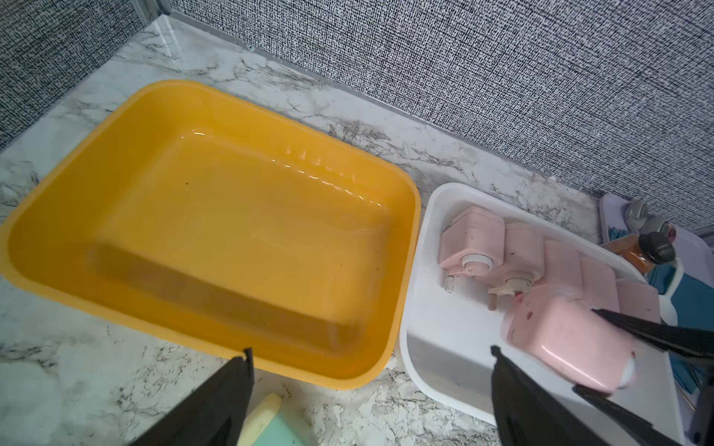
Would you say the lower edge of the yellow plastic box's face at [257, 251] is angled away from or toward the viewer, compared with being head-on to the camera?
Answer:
toward
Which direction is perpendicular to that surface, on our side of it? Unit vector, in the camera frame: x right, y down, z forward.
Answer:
[0.20, -0.39, -0.90]
